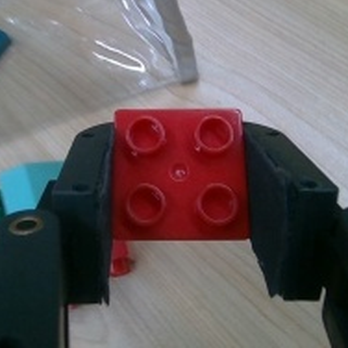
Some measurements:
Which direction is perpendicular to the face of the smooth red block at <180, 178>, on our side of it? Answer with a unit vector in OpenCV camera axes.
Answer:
(0.04, -0.11, -0.99)
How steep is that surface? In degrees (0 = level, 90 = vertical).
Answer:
10 degrees
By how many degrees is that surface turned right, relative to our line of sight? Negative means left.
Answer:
3
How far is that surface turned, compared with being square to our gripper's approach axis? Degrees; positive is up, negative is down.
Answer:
31
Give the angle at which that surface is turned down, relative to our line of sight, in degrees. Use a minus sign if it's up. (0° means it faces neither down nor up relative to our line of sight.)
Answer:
-5
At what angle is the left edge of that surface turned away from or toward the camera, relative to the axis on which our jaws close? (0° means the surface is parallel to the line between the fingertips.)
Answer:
away from the camera by 2 degrees
